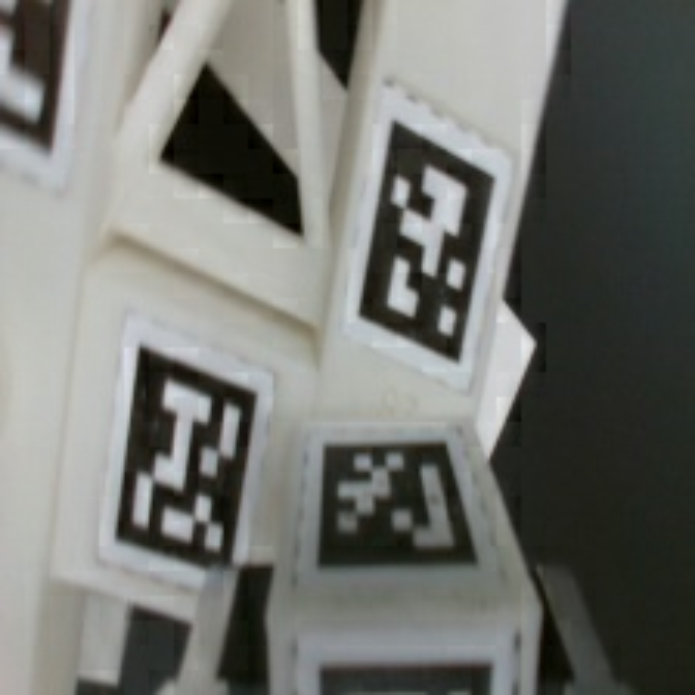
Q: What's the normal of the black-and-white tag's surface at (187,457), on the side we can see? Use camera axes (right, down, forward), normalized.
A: (0.13, 0.22, -0.97)
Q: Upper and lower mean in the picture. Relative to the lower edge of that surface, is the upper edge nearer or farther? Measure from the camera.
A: nearer
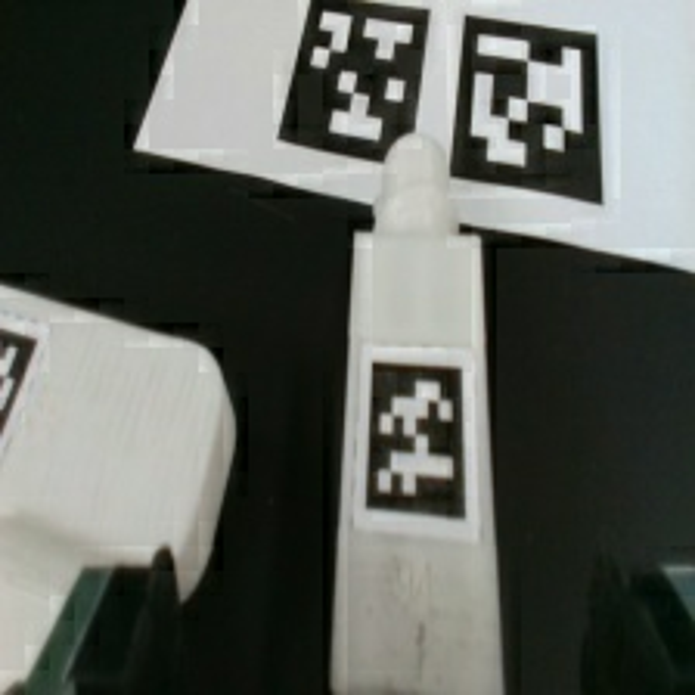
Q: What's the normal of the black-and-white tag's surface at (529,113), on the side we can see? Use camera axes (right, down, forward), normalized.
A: (-0.08, -0.54, -0.84)
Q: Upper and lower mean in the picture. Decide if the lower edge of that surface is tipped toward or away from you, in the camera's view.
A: toward me
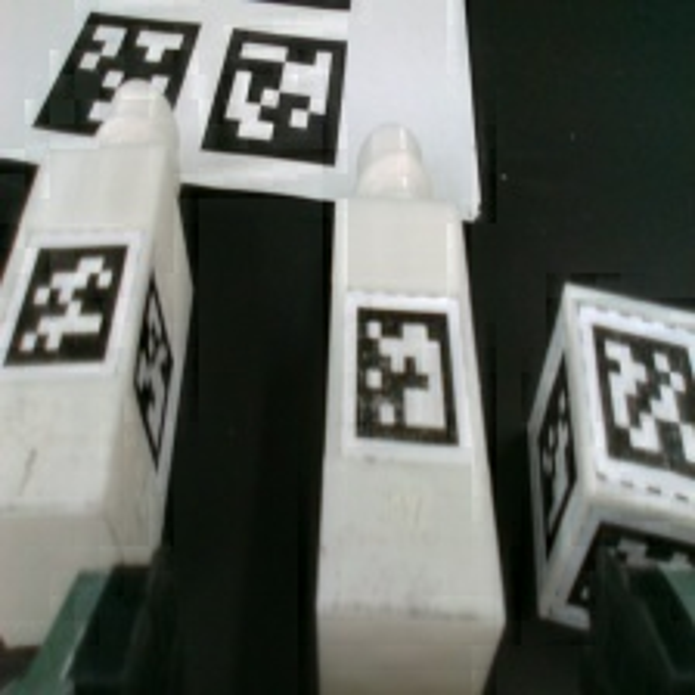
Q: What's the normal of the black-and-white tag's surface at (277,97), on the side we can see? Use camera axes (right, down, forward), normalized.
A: (0.03, -0.67, -0.74)
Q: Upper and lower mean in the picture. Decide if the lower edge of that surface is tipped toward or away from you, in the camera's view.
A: toward me
